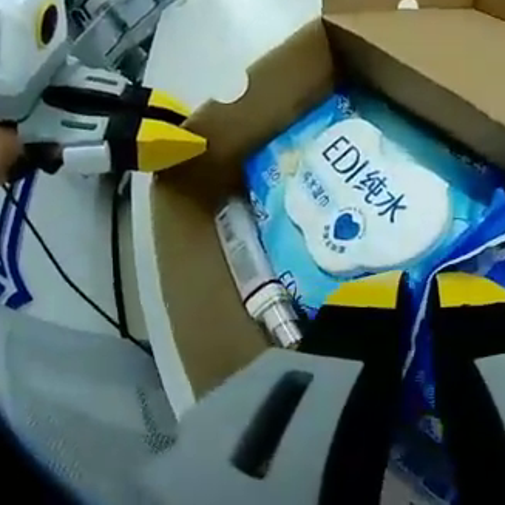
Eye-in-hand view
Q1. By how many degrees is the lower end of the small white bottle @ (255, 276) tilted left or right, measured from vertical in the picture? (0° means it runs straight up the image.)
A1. 25 degrees right

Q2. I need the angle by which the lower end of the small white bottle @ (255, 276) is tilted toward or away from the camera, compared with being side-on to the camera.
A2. 33 degrees toward

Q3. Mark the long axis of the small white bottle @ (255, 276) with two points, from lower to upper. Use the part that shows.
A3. (294, 348) and (224, 200)

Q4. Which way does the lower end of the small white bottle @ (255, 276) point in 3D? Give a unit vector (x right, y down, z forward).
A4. x=0.33, y=0.75, z=-0.57

